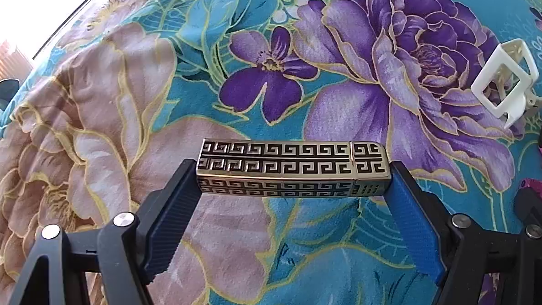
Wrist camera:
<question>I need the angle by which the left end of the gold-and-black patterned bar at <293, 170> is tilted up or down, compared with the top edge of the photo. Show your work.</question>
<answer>Ends: left <196, 166>; right <390, 167>
Result: up by 1 degree</answer>
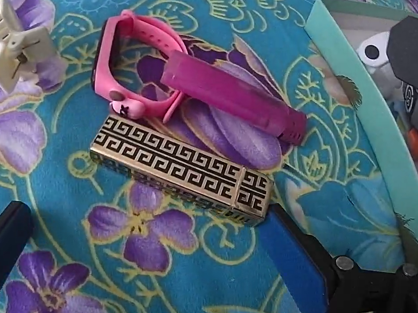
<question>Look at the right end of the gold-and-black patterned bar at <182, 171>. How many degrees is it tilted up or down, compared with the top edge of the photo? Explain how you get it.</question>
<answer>Ends: right <268, 208>; left <96, 131>
Result: down by 24 degrees</answer>
